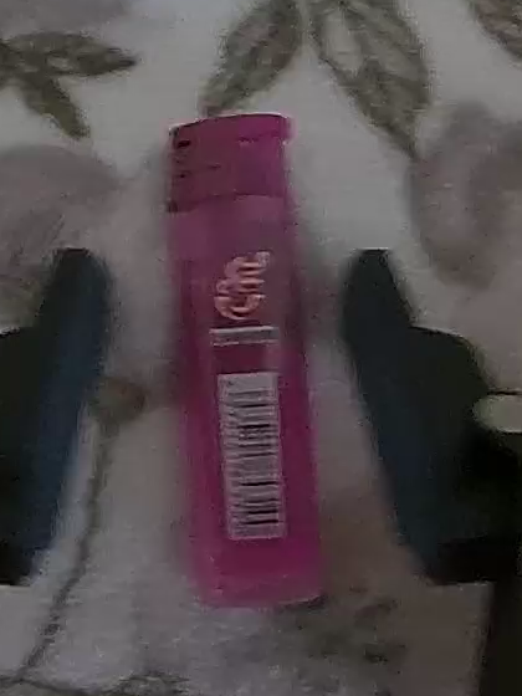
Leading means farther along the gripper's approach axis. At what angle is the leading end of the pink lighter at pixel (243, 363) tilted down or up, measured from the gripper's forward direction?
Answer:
53 deg up
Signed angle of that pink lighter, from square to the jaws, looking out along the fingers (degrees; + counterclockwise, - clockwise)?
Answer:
4
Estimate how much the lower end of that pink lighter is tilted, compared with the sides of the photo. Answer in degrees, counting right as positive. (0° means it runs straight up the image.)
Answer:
3
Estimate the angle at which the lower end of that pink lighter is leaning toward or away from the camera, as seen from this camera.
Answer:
1 deg toward
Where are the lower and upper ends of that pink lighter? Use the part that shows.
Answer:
(256, 606) and (229, 116)
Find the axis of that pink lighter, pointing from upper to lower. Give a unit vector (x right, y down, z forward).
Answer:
x=0.06, y=1.00, z=-0.03
